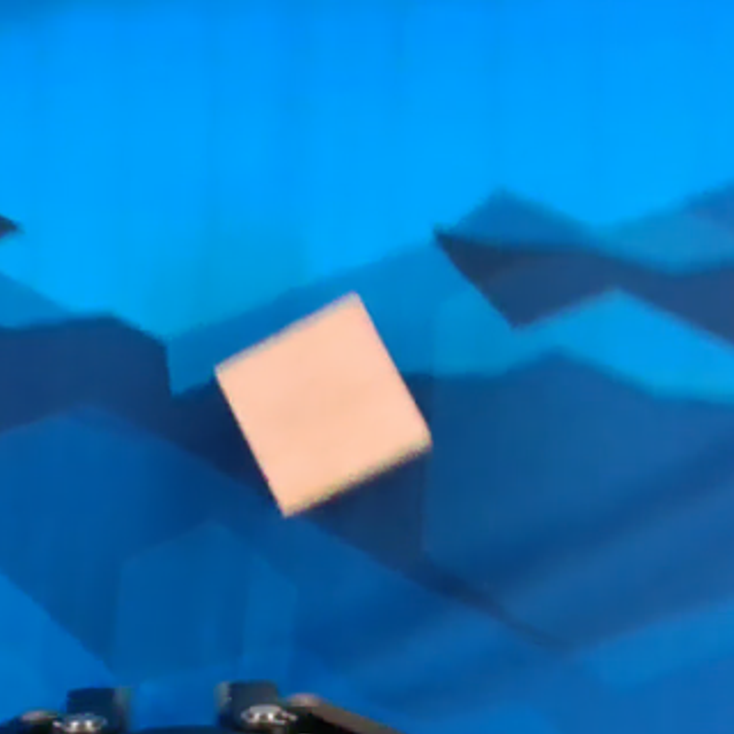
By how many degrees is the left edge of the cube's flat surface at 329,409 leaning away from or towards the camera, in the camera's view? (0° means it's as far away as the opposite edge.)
Away from the camera by 2°

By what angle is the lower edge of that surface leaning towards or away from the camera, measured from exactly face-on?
Towards the camera by 3°

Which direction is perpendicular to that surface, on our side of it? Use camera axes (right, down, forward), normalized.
x=0.00, y=-0.09, z=-1.00

